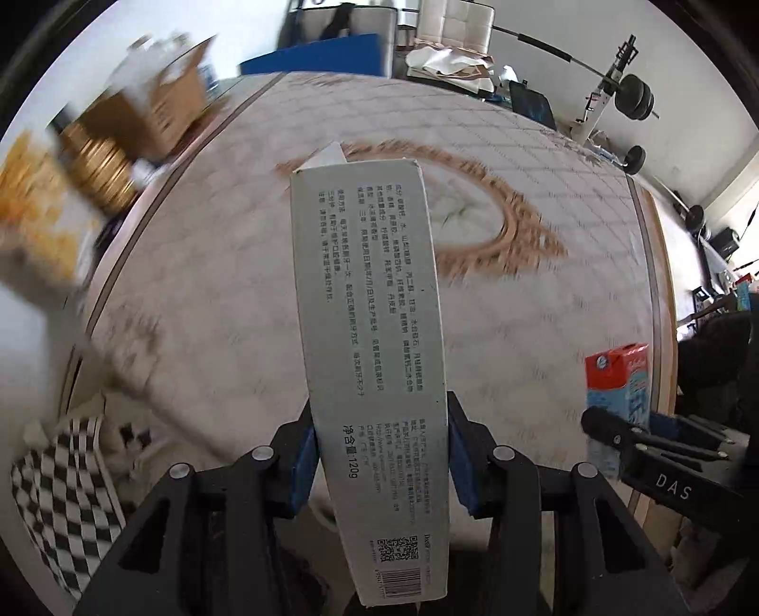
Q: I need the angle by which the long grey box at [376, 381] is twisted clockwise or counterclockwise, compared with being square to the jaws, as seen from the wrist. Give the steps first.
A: Ends: upper [355, 153]; lower [402, 604]
Axis, lower to upper (right, down, forward): (-0.10, -0.99, 0.03)
Fingers: (0.00, -0.22, 0.98)
Result: 6° counterclockwise
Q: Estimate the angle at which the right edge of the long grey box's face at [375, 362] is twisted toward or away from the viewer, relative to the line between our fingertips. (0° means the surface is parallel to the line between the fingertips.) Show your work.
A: Normal (right, down, forward): (0.03, -0.03, -1.00)
Line between the fingertips: (1.00, 0.01, 0.01)
Result: 1° away from the viewer
